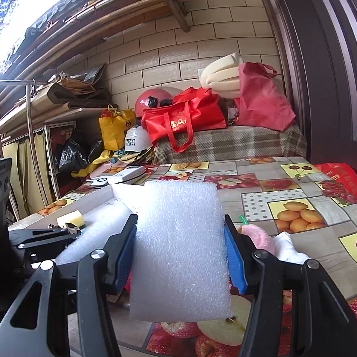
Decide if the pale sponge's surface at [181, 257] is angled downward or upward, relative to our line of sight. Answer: up
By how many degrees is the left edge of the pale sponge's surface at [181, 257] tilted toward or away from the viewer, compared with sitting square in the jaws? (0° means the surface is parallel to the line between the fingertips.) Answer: 2 deg toward
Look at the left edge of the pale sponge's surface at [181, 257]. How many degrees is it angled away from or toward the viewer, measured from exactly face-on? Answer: 3 deg toward
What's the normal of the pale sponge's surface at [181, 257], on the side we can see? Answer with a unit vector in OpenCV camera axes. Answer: [0.03, -0.60, -0.80]
